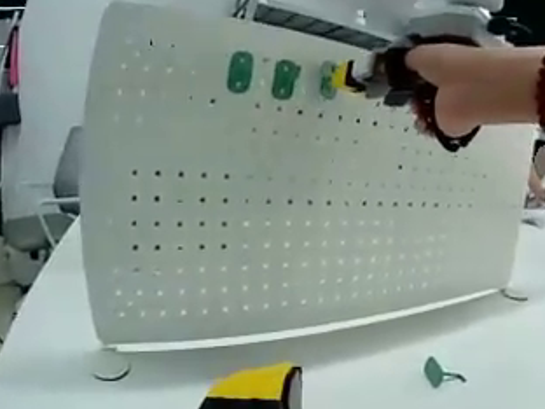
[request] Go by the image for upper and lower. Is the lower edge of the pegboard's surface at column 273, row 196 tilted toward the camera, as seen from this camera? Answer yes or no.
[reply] no
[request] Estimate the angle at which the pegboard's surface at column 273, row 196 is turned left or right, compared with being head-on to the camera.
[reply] right by 18 degrees
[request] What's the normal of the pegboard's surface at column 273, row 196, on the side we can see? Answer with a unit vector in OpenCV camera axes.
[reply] x=0.30, y=0.21, z=-0.93
